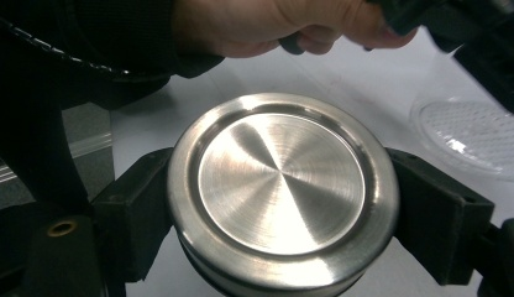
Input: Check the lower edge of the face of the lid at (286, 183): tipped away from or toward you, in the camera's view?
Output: toward me
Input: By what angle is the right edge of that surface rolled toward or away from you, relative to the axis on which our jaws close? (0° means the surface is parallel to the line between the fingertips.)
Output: toward me by 4°
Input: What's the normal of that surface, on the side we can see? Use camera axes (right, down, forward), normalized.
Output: (-0.05, -0.54, -0.84)
